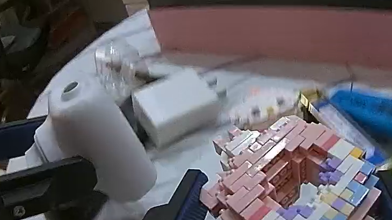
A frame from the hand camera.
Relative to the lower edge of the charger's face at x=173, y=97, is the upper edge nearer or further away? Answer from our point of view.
further away
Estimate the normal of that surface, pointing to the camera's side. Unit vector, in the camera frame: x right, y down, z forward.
[0.02, -0.71, -0.71]
